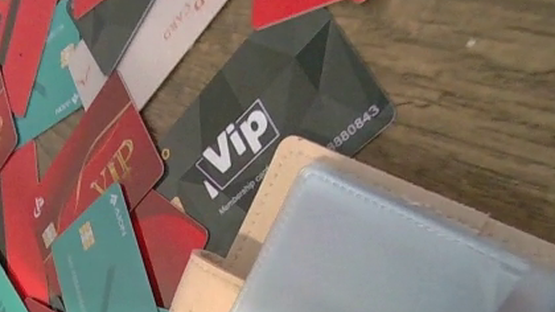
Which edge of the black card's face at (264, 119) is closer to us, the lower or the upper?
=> lower
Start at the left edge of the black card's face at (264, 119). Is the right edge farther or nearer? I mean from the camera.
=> nearer
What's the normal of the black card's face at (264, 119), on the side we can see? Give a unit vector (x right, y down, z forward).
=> [-0.57, -0.20, -0.80]
